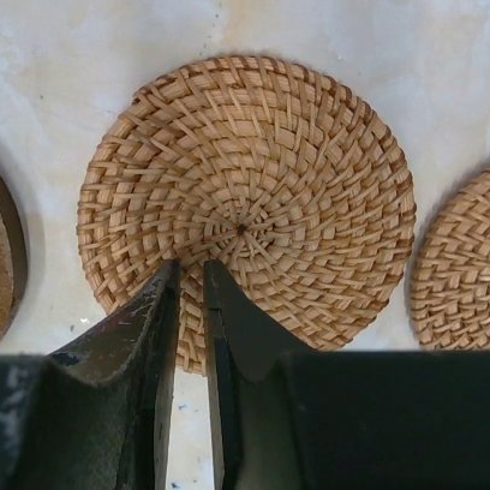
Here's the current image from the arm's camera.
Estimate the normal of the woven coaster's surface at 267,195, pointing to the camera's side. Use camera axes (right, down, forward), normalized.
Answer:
[0.11, 0.30, -0.95]
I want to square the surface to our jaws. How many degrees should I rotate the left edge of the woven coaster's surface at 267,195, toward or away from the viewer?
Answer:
Turn it 1 degree away from the viewer
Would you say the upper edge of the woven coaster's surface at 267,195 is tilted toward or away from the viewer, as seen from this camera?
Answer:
Toward the viewer
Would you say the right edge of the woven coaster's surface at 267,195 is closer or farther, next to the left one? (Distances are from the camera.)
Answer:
Farther
